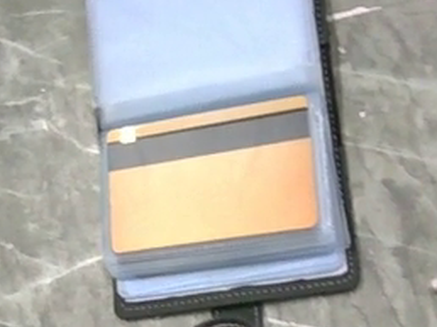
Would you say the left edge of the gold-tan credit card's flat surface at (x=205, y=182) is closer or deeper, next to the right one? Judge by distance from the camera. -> deeper
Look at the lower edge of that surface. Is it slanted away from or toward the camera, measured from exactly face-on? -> toward
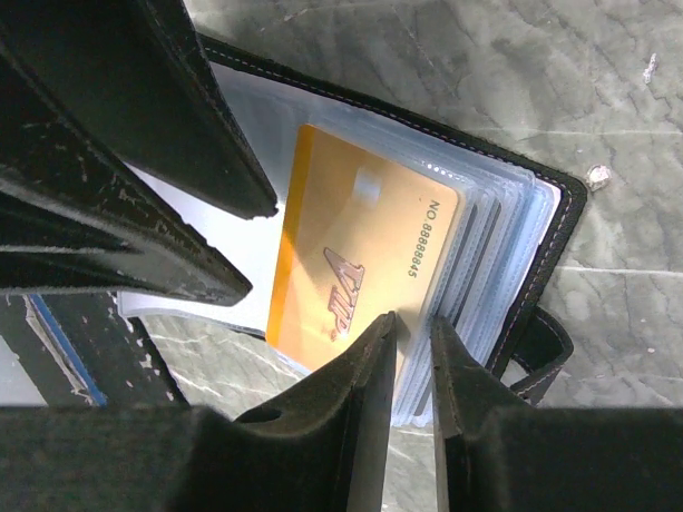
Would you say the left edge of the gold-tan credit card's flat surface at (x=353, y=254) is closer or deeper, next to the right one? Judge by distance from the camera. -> deeper
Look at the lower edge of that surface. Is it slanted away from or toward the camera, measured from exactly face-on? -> away
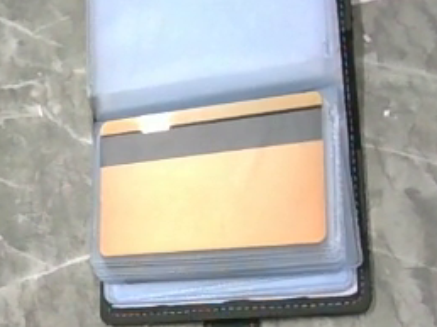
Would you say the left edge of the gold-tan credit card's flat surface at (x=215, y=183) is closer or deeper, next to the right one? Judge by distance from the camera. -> deeper
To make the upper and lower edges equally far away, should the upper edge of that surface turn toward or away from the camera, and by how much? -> turn it 15 degrees toward the camera
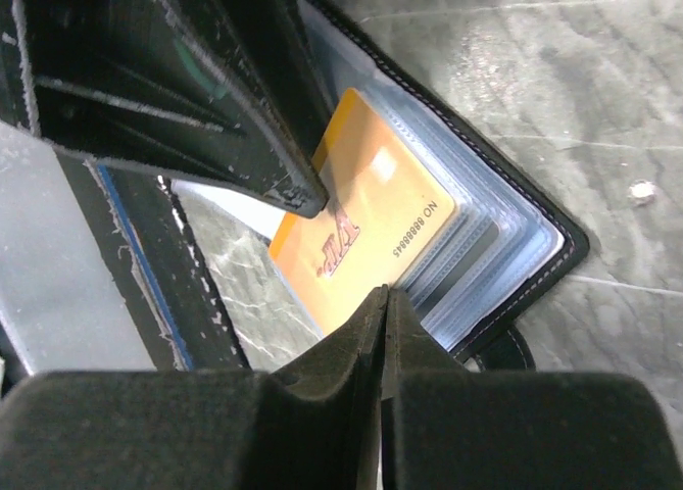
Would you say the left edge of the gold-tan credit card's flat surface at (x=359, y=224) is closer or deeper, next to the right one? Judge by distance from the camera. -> deeper
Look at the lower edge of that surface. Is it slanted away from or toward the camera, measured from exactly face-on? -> away
